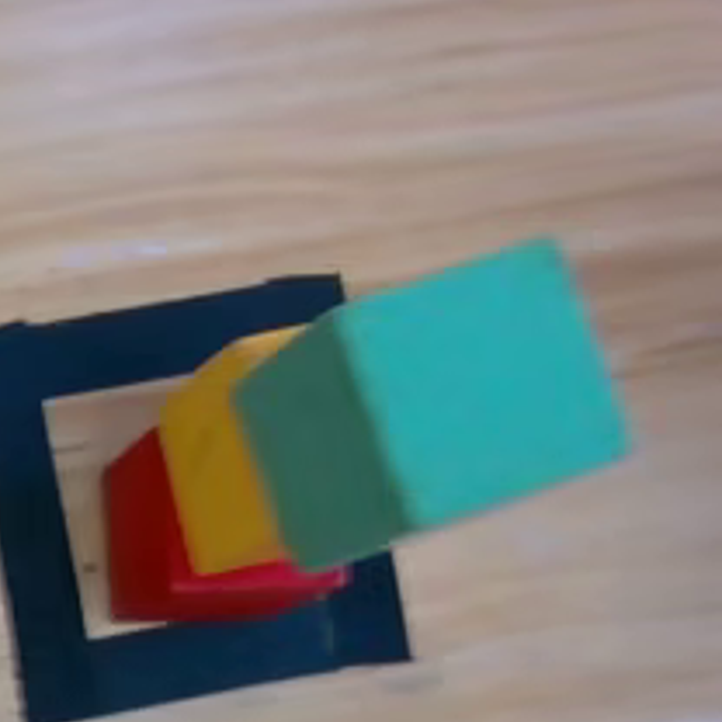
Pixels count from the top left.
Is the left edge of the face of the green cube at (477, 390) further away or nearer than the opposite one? nearer
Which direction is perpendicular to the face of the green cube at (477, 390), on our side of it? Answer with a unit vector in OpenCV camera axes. [0.43, -0.28, -0.86]
